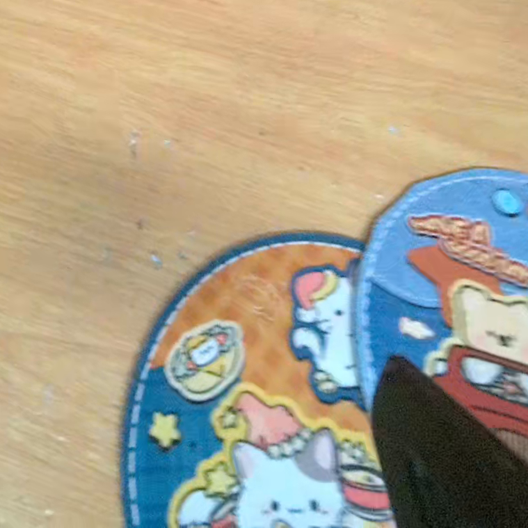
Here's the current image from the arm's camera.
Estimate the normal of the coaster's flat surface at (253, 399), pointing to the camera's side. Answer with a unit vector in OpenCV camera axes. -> x=0.25, y=-0.24, z=-0.94
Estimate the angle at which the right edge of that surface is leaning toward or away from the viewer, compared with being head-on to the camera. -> Away by 13°.
